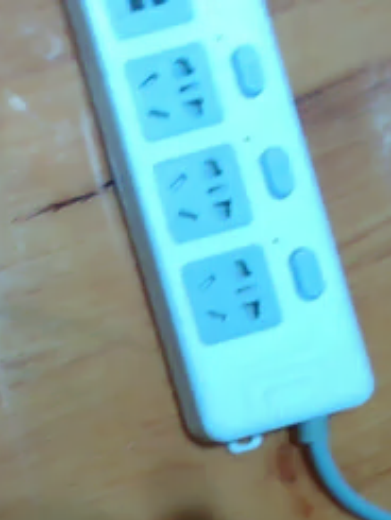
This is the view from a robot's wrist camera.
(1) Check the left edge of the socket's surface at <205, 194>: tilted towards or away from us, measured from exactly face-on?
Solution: Towards
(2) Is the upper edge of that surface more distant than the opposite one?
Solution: Yes
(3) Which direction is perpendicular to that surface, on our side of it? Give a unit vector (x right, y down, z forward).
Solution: [0.21, -0.12, -0.97]
